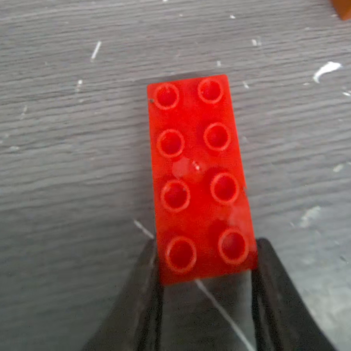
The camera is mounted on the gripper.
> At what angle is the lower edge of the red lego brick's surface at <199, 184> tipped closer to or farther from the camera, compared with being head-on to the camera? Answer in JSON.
{"direction": "closer", "degrees": 5}
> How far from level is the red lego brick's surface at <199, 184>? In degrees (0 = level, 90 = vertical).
5 degrees
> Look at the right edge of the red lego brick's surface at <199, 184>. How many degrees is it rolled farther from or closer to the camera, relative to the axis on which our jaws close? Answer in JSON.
{"direction": "none", "degrees": 0}
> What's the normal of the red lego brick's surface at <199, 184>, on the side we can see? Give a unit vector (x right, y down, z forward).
(-0.10, -0.11, -0.99)
